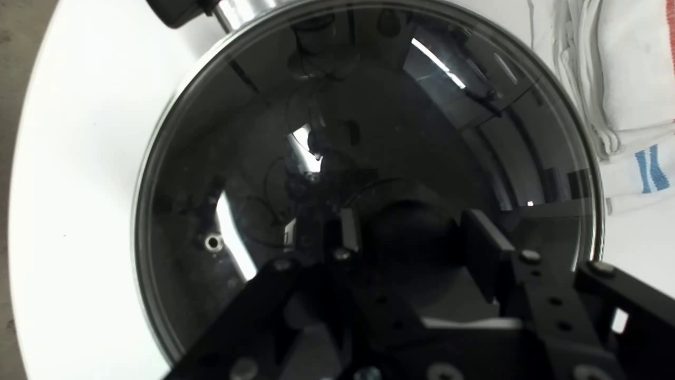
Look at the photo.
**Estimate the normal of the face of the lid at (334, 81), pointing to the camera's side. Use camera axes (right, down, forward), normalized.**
x=0.08, y=0.05, z=-1.00

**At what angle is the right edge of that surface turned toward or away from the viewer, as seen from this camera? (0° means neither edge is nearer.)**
4 degrees away

